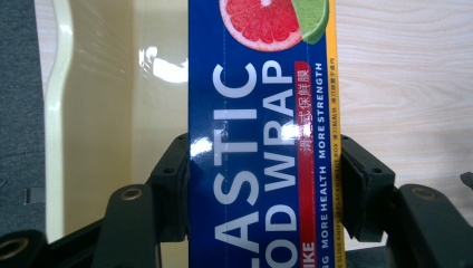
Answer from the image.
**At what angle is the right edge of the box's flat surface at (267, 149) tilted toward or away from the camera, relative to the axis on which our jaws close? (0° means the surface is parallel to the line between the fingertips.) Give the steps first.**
Normal (right, down, forward): (0.02, -0.07, -1.00)
Line between the fingertips: (1.00, 0.00, 0.00)
Result: away by 1 deg

